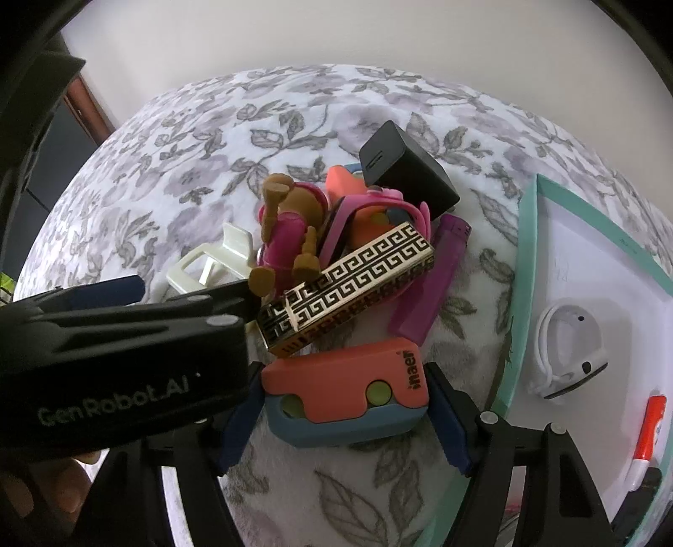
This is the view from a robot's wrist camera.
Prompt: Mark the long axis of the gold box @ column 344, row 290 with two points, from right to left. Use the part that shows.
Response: column 426, row 238 and column 263, row 342

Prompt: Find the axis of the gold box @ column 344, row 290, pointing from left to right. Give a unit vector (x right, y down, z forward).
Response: [0.84, -0.53, 0.05]

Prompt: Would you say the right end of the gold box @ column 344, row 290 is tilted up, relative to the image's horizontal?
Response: yes

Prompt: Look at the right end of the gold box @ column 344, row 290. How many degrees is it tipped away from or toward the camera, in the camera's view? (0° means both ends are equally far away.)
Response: 3 degrees away

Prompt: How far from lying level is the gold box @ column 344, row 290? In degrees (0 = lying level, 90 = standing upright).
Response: 5 degrees

